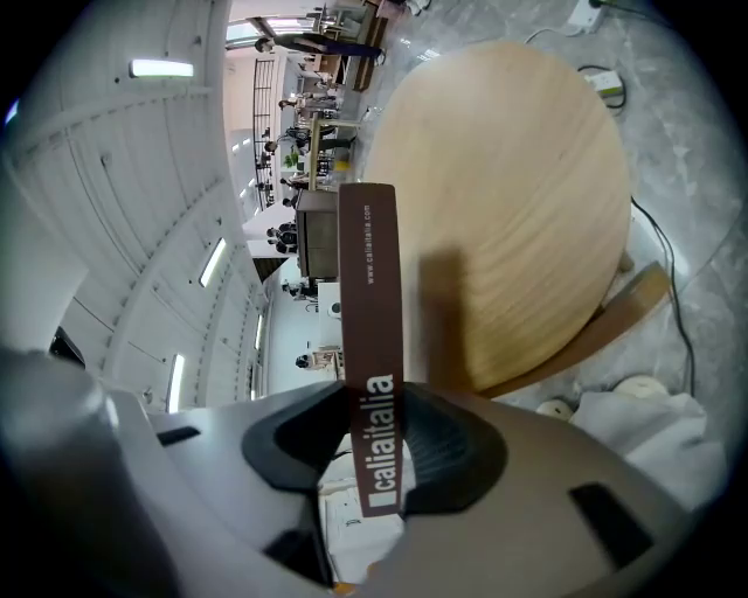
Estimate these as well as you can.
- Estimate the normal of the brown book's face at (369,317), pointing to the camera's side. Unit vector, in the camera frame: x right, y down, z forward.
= (0.12, -0.01, -0.99)
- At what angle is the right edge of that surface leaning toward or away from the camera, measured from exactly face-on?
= 6 degrees away from the camera.
